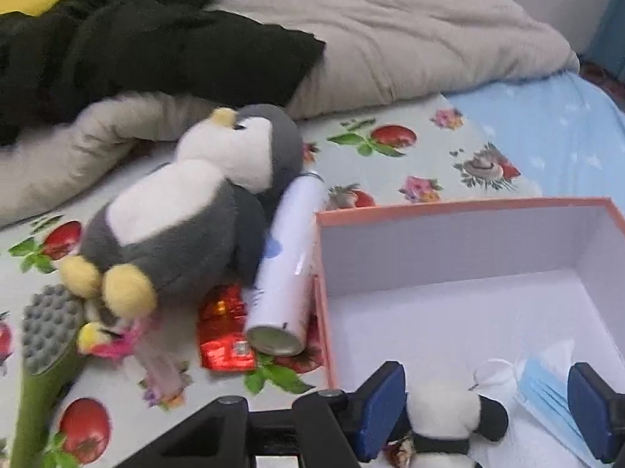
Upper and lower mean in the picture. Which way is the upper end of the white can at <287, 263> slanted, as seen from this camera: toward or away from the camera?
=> away from the camera
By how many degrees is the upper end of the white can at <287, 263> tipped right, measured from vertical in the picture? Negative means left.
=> 10
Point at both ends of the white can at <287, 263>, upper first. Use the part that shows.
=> <305, 171> and <274, 355>
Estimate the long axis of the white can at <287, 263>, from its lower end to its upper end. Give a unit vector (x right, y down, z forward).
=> (0.11, -0.74, 0.66)
